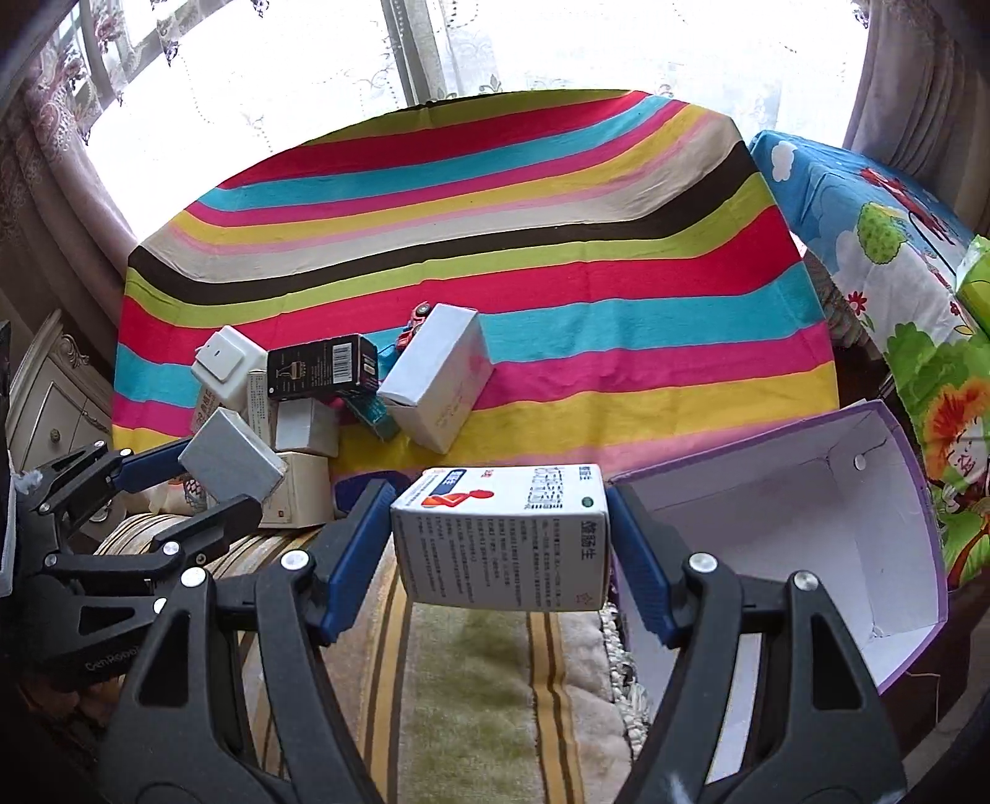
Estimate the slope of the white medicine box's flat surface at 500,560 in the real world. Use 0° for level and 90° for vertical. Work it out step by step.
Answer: Normal (right, down, forward): x=-0.11, y=0.15, z=-0.98
Up: x=-0.15, y=-0.56, z=-0.82
Result: 43°
